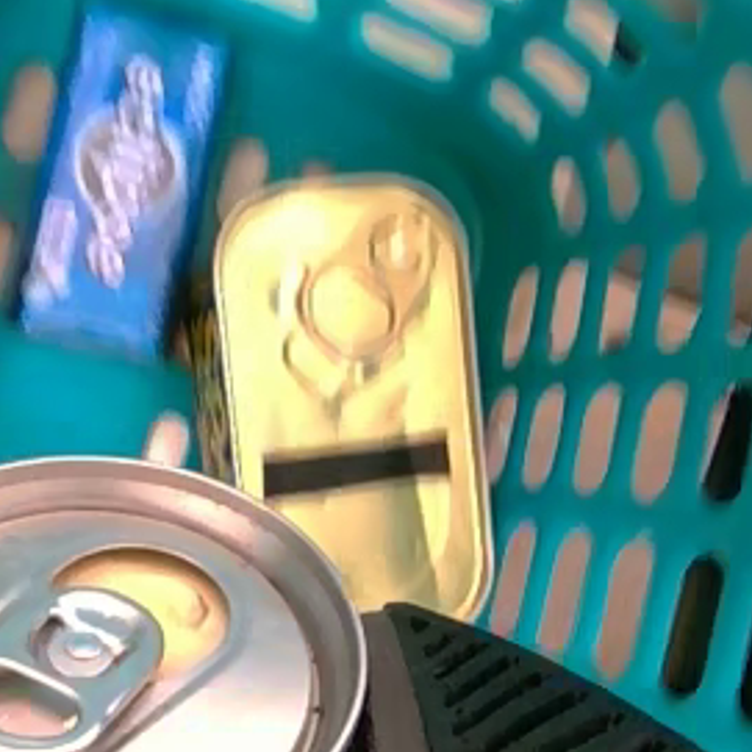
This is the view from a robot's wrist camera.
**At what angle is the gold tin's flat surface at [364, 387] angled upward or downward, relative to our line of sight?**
Upward by 4 degrees

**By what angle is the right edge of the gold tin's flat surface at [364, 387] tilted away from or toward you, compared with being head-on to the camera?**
Away from me by 18 degrees

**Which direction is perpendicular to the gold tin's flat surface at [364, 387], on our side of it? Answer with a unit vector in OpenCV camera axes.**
(0.32, -0.08, -0.94)

